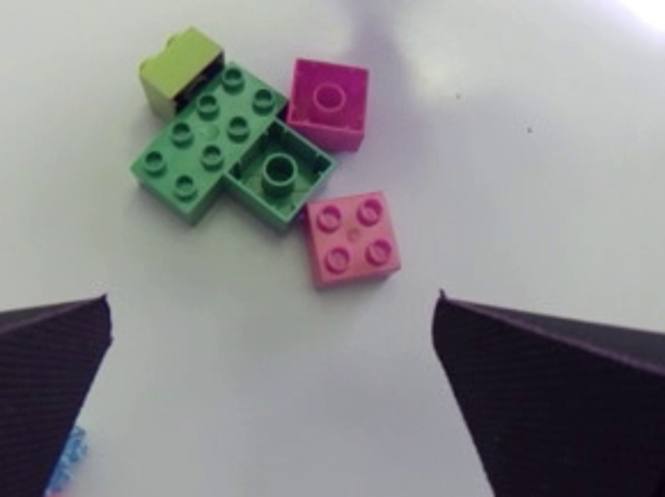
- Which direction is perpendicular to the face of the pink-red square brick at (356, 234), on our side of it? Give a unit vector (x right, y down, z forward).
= x=0.14, y=-0.23, z=-0.96
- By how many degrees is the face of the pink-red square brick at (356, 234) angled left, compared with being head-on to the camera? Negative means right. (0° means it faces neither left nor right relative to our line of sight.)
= -11
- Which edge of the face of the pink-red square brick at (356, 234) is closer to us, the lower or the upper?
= the lower edge
